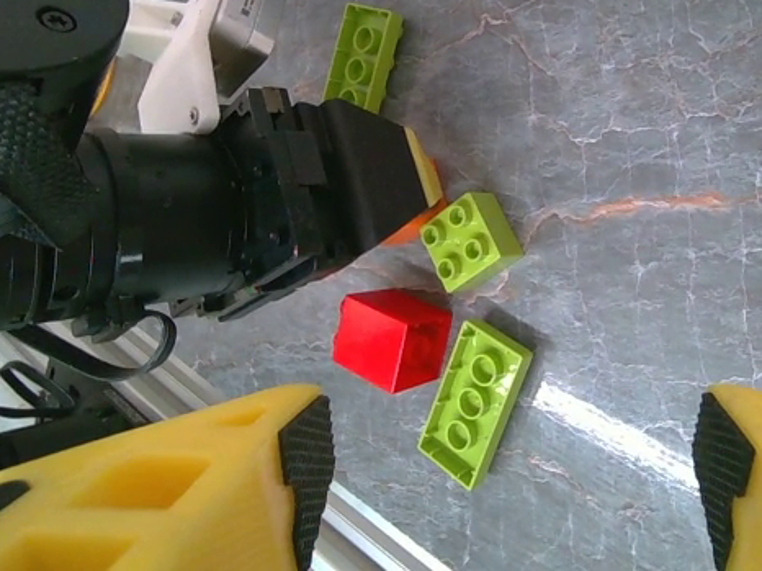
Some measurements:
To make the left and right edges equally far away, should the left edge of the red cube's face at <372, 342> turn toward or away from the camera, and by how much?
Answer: Turn it 44 deg toward the camera.
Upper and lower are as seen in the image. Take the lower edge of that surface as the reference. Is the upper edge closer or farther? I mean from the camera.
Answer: Closer.
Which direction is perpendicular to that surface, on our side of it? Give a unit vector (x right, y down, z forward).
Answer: [-0.68, 0.07, -0.73]
